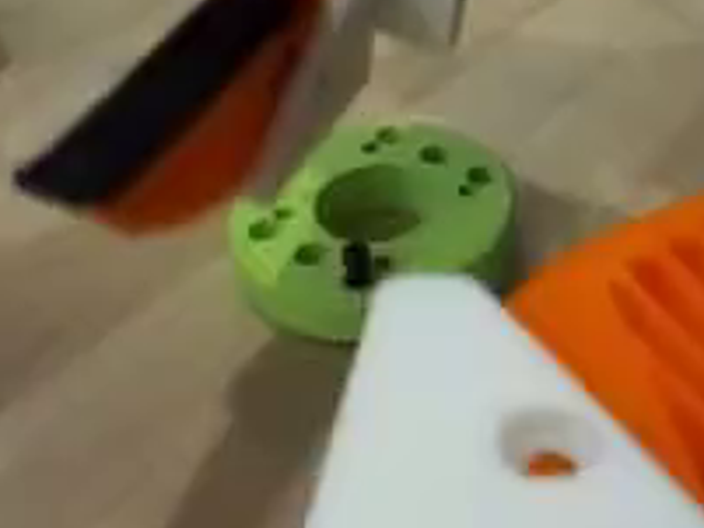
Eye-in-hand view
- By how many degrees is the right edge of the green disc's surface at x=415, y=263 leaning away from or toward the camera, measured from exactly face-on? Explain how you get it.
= Normal (right, down, forward): x=-0.12, y=-0.72, z=-0.68
Result: 8° toward
